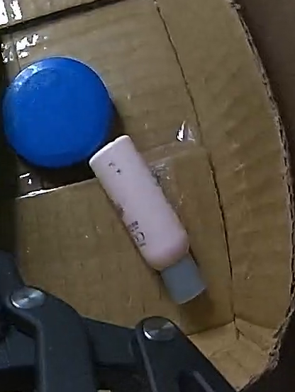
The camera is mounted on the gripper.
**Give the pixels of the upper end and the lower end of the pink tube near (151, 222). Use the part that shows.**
(105, 145) and (192, 301)

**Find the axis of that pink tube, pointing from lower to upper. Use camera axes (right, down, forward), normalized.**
(-0.53, -0.84, -0.08)

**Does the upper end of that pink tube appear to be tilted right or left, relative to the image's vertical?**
Left

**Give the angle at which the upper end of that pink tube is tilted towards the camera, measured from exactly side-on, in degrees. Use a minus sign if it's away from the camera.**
8

